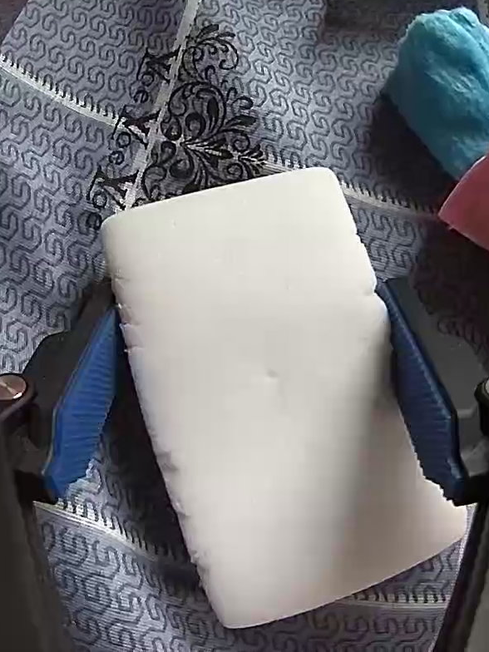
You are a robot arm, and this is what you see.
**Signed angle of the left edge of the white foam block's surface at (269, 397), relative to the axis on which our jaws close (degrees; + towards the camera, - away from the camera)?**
2

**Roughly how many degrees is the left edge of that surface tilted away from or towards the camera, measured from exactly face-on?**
towards the camera by 4 degrees

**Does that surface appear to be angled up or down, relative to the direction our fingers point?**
up

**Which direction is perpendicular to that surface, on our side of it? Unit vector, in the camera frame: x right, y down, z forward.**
[0.03, -0.09, -1.00]

